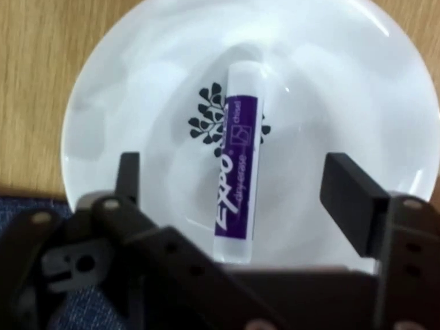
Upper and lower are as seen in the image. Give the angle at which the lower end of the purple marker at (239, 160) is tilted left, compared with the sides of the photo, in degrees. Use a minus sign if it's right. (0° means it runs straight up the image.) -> 3
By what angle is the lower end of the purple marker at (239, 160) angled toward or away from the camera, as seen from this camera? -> 5 degrees toward the camera.
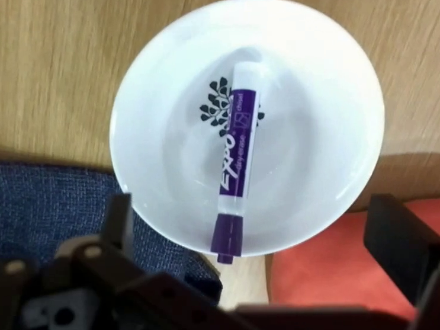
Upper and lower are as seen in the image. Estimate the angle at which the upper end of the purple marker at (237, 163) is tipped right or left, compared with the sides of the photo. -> 7 degrees right.
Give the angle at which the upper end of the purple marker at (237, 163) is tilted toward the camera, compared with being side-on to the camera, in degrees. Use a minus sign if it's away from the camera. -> 0
